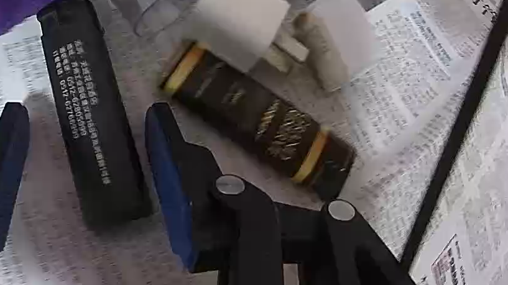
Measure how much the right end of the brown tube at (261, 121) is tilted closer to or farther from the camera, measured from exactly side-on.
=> Farther by 12°
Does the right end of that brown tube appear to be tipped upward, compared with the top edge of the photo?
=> No
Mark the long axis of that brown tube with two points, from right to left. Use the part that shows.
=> (346, 182) and (174, 60)
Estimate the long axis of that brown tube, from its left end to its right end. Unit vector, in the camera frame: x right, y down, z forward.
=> (0.80, 0.57, 0.20)
